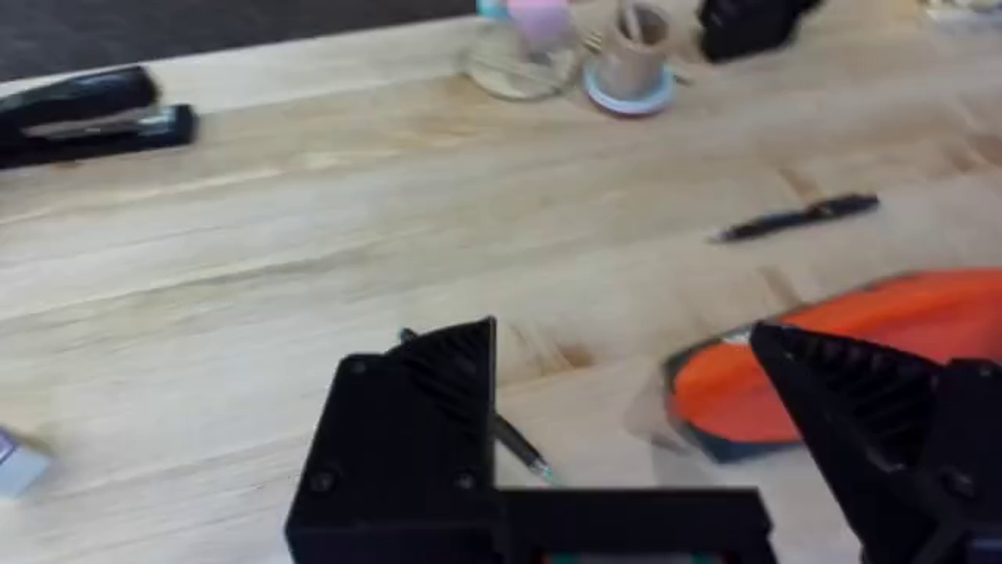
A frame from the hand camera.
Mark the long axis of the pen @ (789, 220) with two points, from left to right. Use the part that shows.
(711, 239) and (878, 198)
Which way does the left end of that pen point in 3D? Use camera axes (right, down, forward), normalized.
x=-0.96, y=0.23, z=-0.16
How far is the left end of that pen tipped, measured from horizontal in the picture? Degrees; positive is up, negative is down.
-14
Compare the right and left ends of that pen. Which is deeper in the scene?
Right
